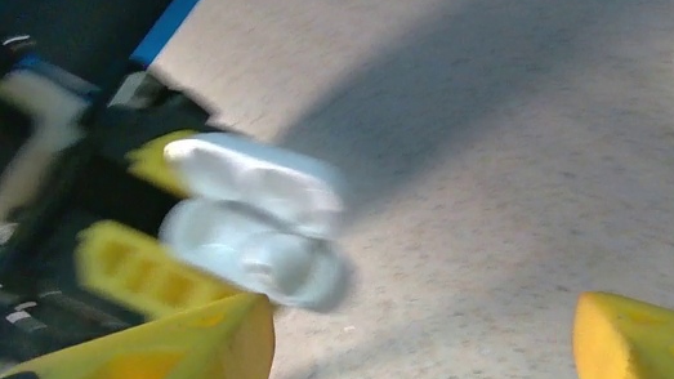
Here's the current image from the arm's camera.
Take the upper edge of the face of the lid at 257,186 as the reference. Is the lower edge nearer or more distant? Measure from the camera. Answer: More distant
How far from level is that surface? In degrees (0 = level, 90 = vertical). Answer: 51 deg
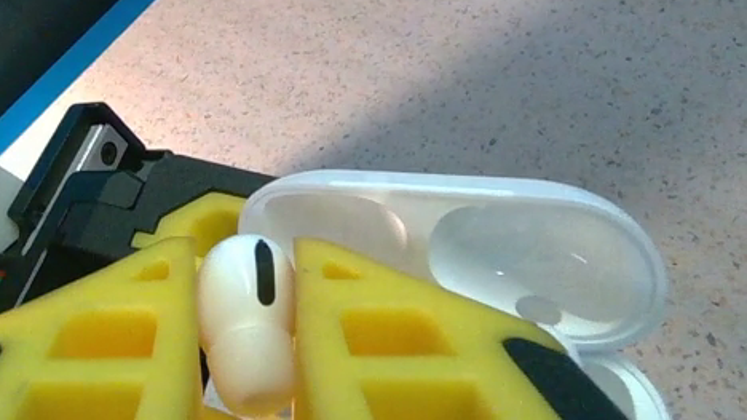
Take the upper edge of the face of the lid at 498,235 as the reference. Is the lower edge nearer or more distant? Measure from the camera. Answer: More distant
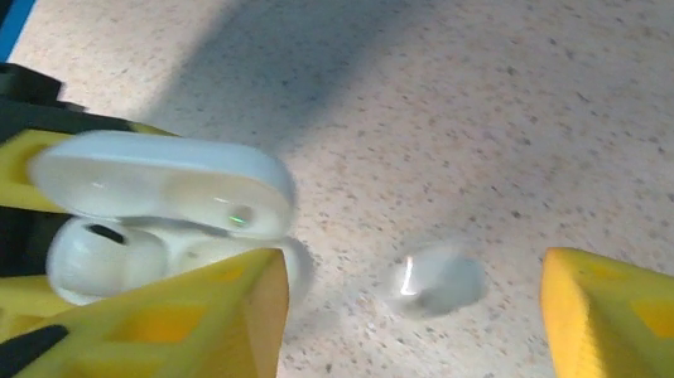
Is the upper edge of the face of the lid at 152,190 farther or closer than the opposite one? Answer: Closer
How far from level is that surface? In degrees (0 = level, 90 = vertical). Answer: 47 deg
